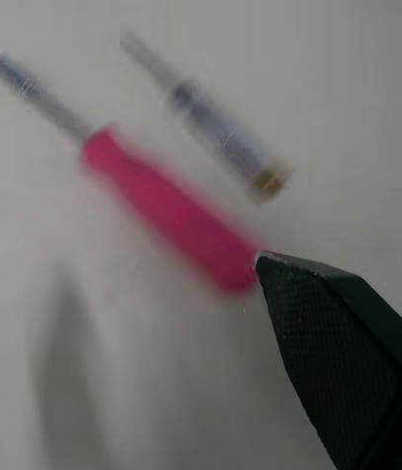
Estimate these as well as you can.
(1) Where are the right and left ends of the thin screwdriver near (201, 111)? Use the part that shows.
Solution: (279, 190) and (121, 33)
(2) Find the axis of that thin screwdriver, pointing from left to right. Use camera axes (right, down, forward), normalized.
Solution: x=0.58, y=0.75, z=-0.31
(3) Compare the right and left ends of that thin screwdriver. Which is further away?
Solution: Left.
